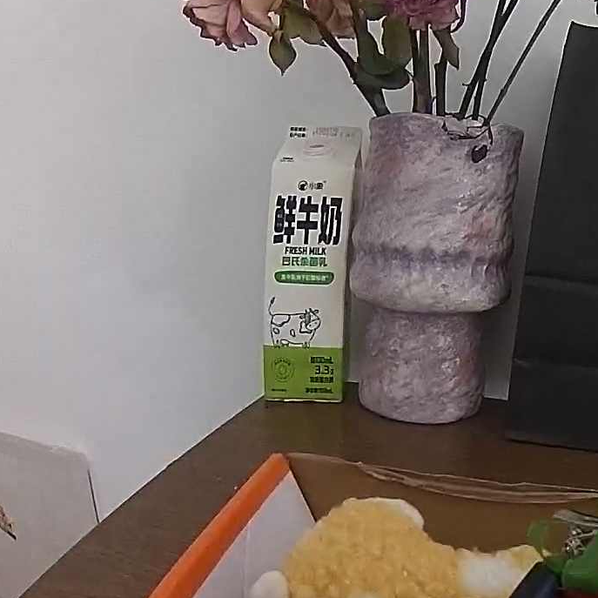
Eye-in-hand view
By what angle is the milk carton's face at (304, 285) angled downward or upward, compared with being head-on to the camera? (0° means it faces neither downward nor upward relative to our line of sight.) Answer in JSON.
{"direction": "down", "degrees": 8}
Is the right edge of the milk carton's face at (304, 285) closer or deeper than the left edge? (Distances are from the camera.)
Closer
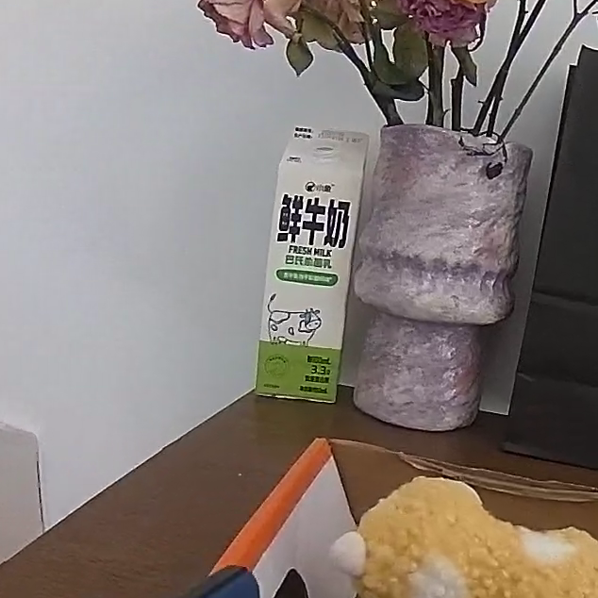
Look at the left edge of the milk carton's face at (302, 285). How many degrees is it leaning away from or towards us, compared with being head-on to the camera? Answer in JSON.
{"direction": "away", "degrees": 7}
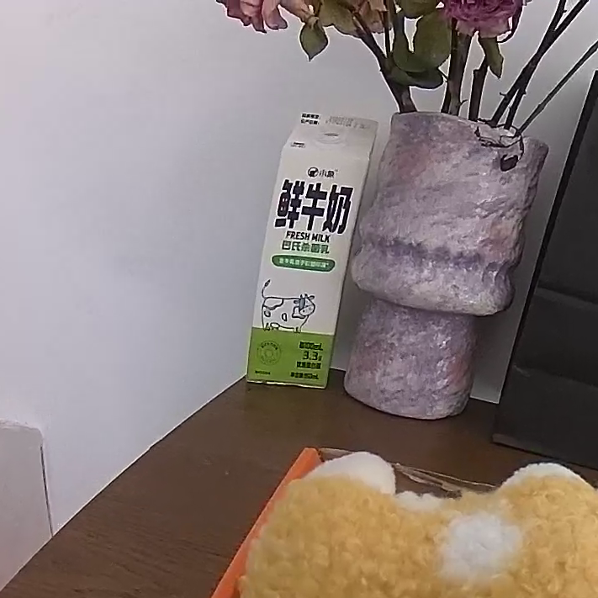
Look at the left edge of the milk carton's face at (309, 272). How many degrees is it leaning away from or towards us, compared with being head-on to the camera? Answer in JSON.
{"direction": "away", "degrees": 5}
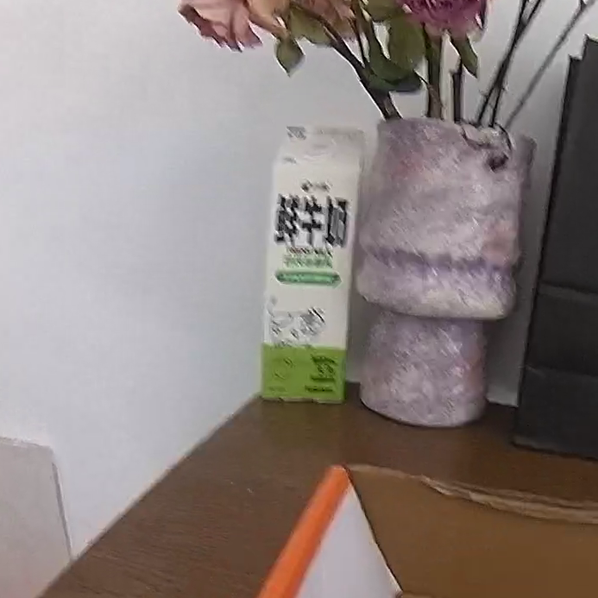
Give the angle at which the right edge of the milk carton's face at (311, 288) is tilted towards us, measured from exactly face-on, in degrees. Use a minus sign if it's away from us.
5
